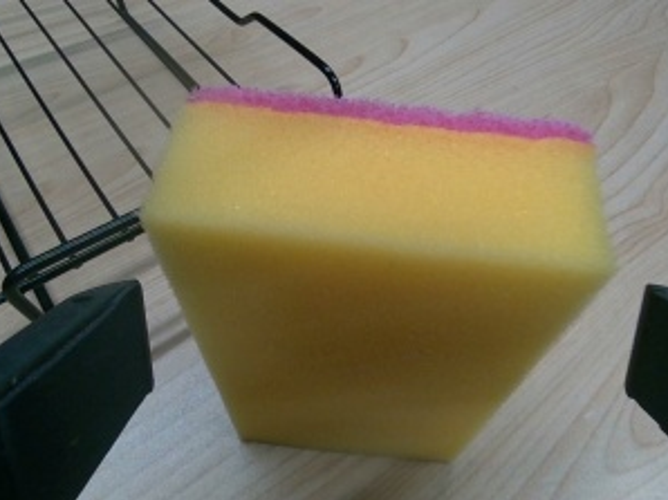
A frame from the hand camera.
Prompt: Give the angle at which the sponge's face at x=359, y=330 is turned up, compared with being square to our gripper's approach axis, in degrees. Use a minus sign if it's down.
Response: -37

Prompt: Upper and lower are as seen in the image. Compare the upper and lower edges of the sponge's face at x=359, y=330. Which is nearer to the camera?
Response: Upper.

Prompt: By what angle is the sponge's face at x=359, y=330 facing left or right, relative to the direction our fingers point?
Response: Left by 7 deg.

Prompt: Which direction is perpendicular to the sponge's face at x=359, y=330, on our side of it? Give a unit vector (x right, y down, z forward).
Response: (-0.11, 0.79, -0.61)

